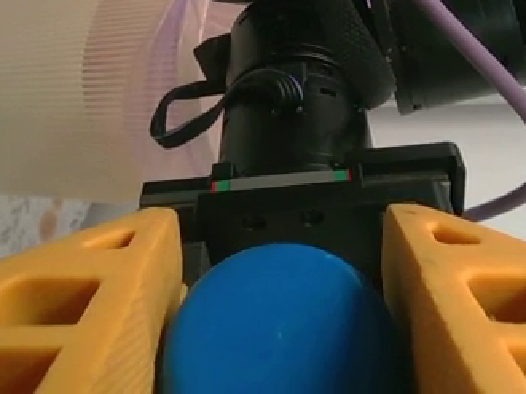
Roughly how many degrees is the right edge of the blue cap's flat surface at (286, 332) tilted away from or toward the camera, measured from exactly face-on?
0 degrees
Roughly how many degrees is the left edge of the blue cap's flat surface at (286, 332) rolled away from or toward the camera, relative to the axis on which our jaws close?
Away from the camera by 1 degree
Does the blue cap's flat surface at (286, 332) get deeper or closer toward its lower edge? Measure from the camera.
Closer
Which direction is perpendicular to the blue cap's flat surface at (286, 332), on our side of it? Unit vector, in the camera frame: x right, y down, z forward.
(-0.03, -0.52, -0.85)
